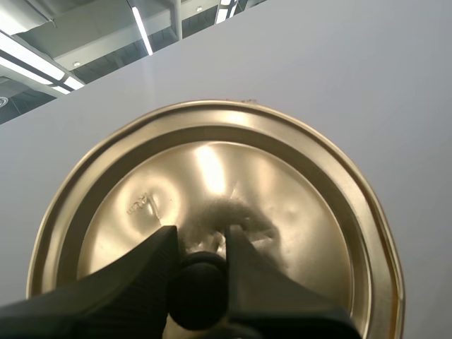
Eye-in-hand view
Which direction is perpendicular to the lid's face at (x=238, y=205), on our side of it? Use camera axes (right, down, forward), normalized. x=-0.07, y=-0.08, z=-0.99
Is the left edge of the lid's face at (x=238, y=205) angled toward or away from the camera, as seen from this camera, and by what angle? 1 deg away from the camera
